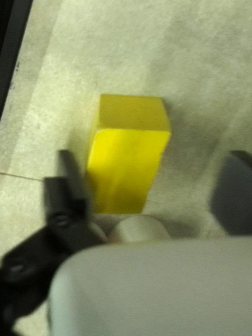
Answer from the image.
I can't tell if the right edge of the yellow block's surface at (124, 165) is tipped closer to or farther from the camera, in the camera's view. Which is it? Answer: farther
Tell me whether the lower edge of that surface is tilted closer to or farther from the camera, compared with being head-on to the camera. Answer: farther
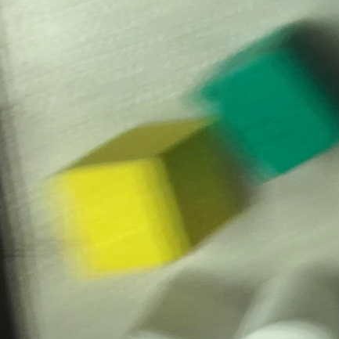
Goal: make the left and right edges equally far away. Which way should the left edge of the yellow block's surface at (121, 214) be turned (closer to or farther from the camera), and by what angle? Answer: turn it 21° closer to the camera
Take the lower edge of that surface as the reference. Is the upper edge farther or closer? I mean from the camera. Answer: closer
